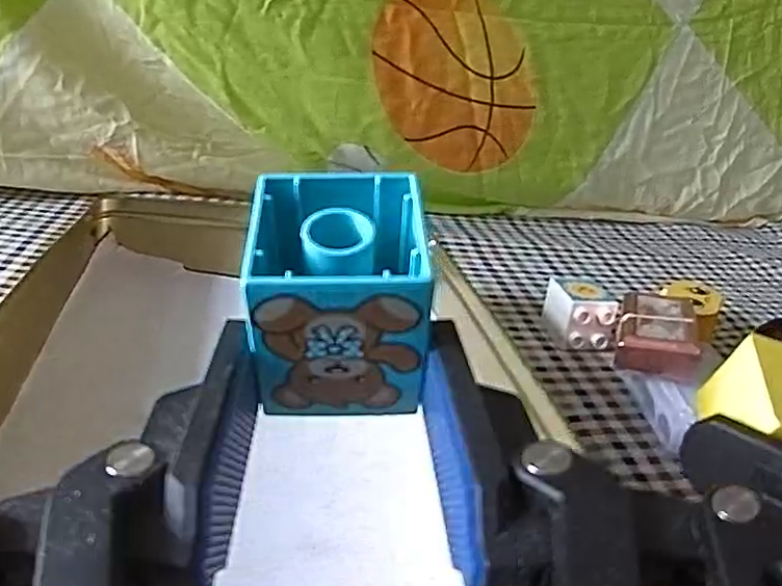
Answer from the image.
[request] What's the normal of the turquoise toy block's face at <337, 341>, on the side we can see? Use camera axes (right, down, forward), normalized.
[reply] [0.06, 0.66, -0.75]
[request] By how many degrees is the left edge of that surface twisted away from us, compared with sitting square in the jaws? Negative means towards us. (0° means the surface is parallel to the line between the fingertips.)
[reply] 1
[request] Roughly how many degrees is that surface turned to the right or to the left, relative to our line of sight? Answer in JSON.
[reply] {"direction": "none", "degrees": 0}
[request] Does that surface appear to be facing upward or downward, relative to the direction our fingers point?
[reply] Down
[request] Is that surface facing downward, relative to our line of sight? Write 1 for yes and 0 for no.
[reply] 1
